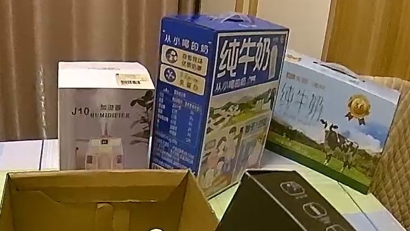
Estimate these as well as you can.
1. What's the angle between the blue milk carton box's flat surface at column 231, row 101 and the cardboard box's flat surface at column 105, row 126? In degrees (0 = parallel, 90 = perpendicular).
36°
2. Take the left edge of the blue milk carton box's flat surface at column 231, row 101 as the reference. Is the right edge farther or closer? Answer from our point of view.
farther
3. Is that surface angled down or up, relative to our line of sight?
down
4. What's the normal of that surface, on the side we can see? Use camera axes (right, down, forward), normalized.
[0.79, 0.33, -0.52]
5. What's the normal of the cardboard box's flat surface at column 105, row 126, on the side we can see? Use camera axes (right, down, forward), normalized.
[0.30, 0.39, -0.87]
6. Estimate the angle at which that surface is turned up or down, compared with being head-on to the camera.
down by 24°
